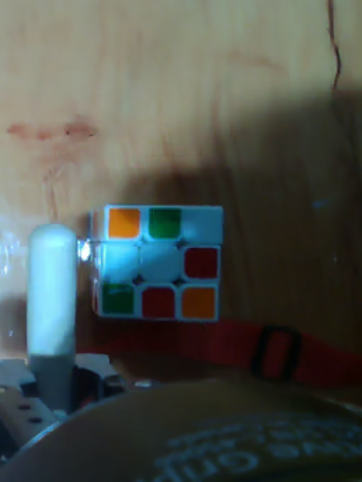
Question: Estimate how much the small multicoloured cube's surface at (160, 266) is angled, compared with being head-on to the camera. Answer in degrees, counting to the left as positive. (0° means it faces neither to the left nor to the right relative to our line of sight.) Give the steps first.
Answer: Normal (right, down, forward): [0.22, 0.02, -0.97]
Result: -11

